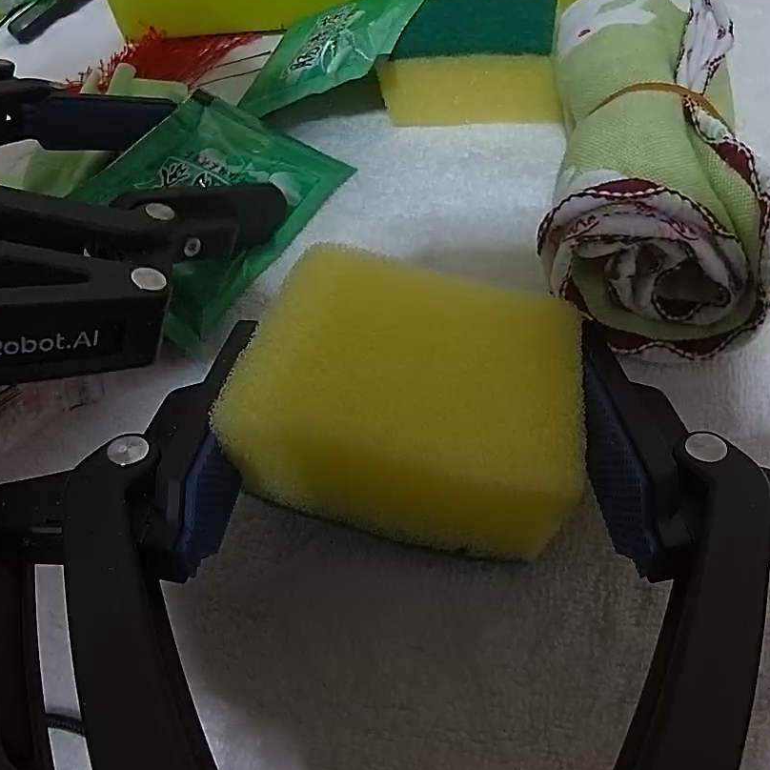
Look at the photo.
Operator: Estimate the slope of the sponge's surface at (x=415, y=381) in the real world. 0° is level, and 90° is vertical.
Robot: 17 degrees
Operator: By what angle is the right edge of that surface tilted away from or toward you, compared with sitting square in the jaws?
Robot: 7 degrees away
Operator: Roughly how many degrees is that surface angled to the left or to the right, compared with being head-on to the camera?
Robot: 9 degrees right
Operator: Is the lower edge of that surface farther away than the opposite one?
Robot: No
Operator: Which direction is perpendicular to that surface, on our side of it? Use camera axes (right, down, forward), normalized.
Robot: (0.09, -0.55, -0.83)
